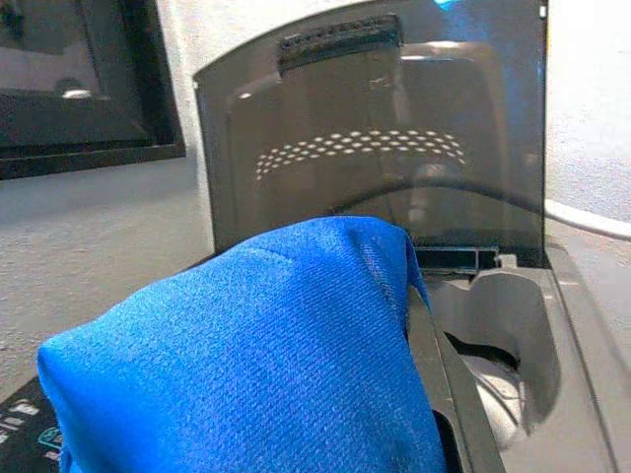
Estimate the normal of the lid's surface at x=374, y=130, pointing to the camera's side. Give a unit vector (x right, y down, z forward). [-0.39, 0.27, -0.88]
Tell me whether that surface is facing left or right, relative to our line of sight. Left.
